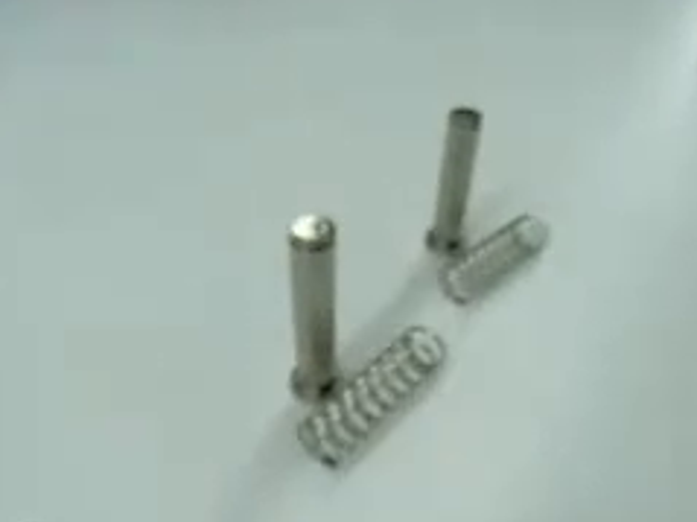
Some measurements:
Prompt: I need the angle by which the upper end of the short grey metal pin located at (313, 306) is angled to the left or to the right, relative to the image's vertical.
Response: left by 1 deg

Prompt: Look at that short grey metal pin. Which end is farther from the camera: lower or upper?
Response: lower

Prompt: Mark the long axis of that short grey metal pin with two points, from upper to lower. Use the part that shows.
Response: (312, 214) and (316, 398)

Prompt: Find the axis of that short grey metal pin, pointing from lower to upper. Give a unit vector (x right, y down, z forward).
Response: (0.02, -0.79, -0.61)

